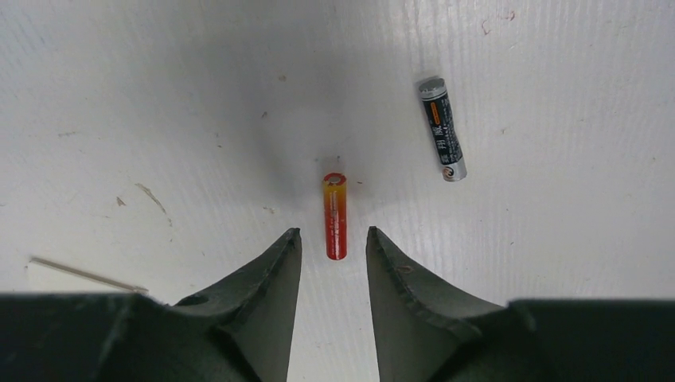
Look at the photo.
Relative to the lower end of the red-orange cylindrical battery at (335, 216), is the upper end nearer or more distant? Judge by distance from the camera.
Nearer.
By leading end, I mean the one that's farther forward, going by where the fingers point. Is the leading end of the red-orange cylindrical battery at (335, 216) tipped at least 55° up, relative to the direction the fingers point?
Yes.
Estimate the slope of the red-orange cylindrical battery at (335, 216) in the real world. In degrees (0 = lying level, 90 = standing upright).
2°.
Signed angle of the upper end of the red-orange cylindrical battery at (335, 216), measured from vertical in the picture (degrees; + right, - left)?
-1
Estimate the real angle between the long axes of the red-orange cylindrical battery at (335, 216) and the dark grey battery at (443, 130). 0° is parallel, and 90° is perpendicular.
22°.
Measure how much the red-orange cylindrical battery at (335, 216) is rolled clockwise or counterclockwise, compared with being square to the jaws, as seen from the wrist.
0°.
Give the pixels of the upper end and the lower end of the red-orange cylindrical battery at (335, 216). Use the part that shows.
(334, 173) and (336, 259)
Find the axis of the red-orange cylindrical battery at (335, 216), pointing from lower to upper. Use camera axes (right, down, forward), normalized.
[-0.01, -0.87, -0.50]
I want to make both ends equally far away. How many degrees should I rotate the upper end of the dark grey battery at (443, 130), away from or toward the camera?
Turn it 26° away from the camera.
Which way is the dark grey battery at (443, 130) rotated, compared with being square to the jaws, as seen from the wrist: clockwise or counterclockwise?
Counterclockwise.
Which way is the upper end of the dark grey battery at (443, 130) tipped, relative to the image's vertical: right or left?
Left.
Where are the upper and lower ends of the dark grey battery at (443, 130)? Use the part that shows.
(428, 79) and (457, 180)
